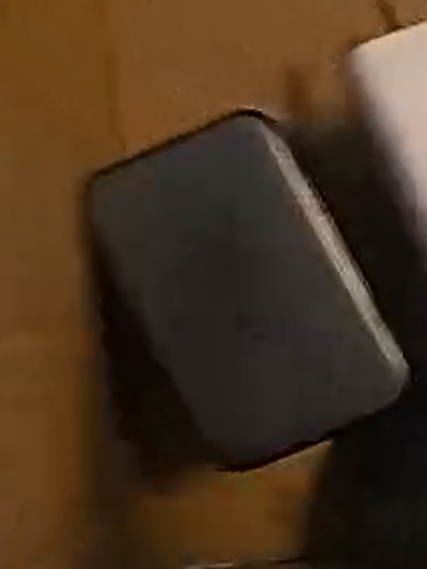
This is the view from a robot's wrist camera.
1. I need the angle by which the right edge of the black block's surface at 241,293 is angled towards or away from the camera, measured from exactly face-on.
8° towards the camera
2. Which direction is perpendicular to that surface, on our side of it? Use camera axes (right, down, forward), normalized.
[-0.16, 0.03, -0.99]
